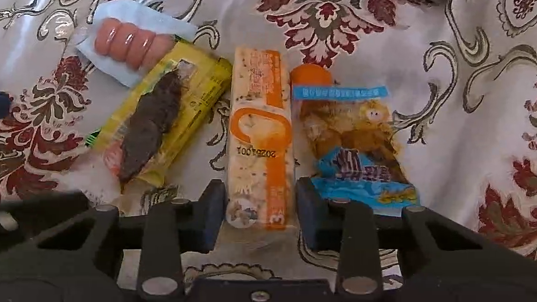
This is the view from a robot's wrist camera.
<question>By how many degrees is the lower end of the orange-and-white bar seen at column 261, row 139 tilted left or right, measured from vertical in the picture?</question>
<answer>2 degrees left</answer>
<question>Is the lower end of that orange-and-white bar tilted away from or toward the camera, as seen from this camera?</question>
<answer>toward the camera</answer>
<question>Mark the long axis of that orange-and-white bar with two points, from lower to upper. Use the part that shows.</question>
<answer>column 258, row 229 and column 263, row 48</answer>
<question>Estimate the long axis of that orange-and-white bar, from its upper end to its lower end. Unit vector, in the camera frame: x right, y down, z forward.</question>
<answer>(-0.01, 0.84, -0.54)</answer>
